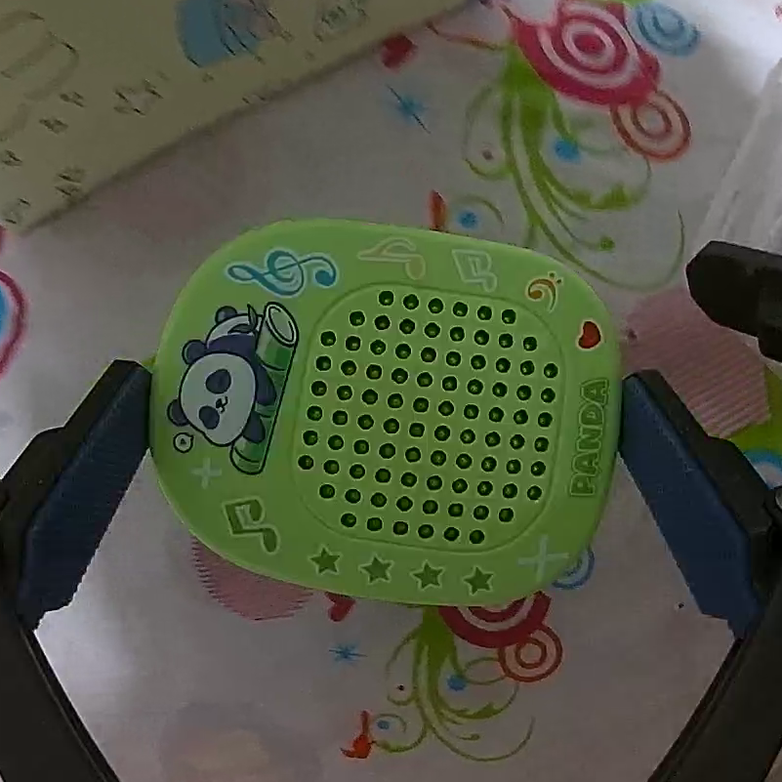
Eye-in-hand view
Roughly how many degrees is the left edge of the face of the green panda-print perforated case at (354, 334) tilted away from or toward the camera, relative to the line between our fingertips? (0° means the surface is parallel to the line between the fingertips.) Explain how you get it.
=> Normal (right, down, forward): (0.02, -0.05, -1.00)
Line between the fingertips: (1.00, 0.00, 0.03)
Result: Away by 1 degree.
